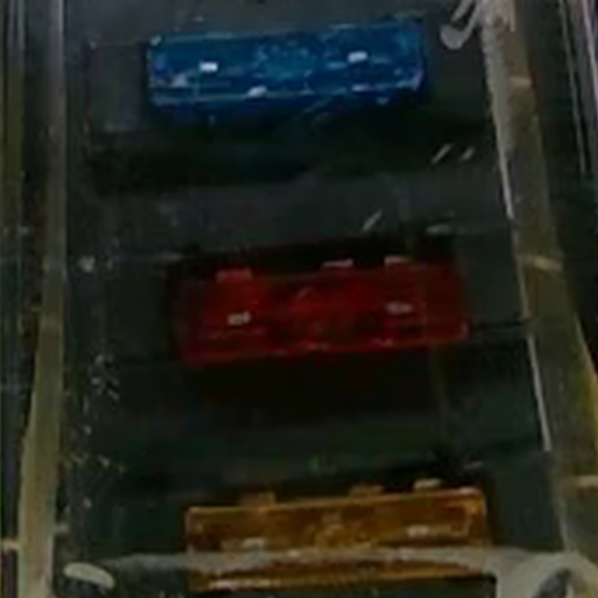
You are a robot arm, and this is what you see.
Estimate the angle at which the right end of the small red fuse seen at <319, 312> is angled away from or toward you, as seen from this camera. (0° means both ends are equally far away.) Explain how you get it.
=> Ends: right <462, 297>; left <177, 327>
Axis, left to right (right, down, forward): (0.99, -0.11, 0.11)
Result: 7° away from me
